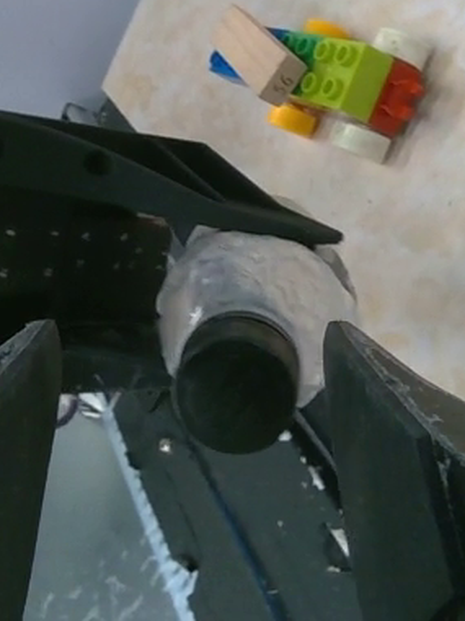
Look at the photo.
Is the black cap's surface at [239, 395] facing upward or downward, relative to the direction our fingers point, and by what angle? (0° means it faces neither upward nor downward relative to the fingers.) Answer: 41° upward
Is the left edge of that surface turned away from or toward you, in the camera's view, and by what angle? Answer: 3° away from me
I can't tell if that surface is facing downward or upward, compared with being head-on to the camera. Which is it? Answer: downward
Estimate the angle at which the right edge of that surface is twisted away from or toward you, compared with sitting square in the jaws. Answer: 6° toward me
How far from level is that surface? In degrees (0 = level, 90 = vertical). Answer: 56°
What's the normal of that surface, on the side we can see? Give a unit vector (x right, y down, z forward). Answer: [-0.06, 0.25, -0.96]
